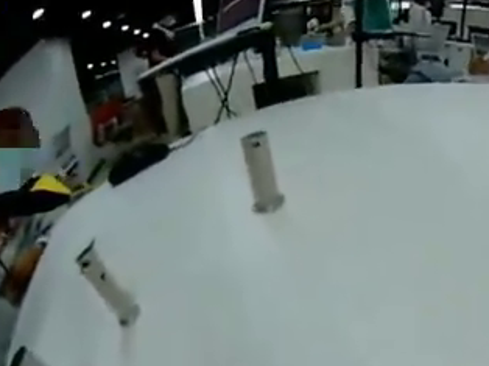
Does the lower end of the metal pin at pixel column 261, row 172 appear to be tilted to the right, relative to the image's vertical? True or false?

True.

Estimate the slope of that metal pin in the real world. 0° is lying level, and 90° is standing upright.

89°.

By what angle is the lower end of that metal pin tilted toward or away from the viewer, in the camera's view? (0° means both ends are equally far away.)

Away by 22°.

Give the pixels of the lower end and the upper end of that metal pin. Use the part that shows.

column 270, row 212 and column 253, row 132

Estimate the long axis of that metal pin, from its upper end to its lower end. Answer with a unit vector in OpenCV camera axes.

x=0.27, y=0.89, z=0.38

